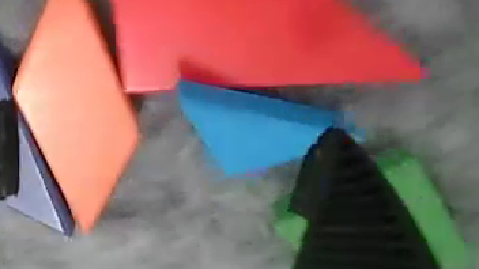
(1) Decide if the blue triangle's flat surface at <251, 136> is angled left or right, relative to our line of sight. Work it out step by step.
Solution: Normal (right, down, forward): [0.16, 0.55, -0.82]
Result: right
